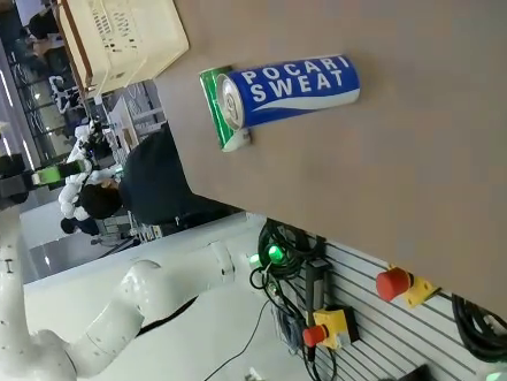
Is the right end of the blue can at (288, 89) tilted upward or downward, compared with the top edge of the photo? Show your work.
Ends: right (358, 76); left (219, 104)
Result: Upward
